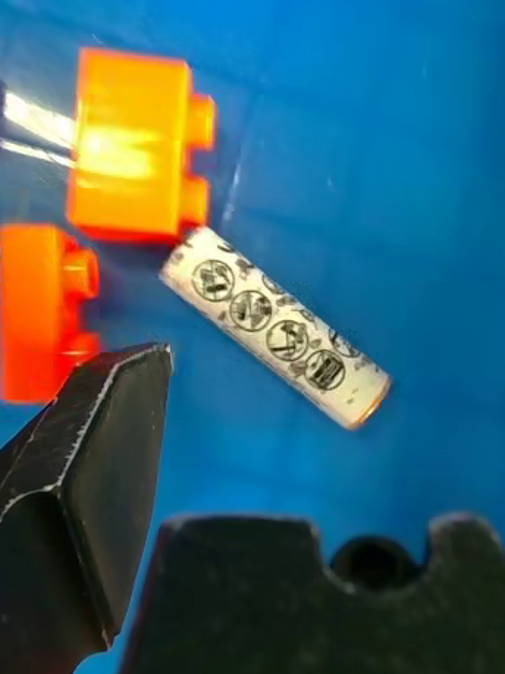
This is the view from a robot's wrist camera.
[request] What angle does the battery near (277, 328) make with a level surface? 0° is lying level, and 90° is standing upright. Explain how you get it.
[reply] Ends: left (176, 247); right (377, 408)
Axis, right to left (right, down, forward): [-0.78, -0.62, -0.01]
Up: [0.03, -0.07, -1.00]
Result: 2 deg
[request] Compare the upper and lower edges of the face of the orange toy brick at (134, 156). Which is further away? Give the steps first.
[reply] Normal (right, down, forward): [0.05, -0.09, -0.99]
Result: the upper edge
